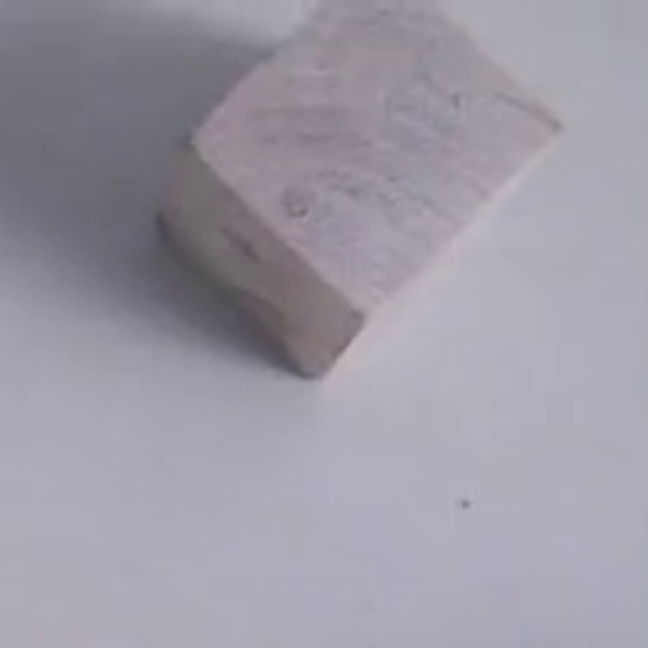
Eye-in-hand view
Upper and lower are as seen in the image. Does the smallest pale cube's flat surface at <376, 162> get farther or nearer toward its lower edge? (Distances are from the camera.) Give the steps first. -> Normal (right, down, forward): [0.16, -0.26, -0.95]
Result: Nearer.
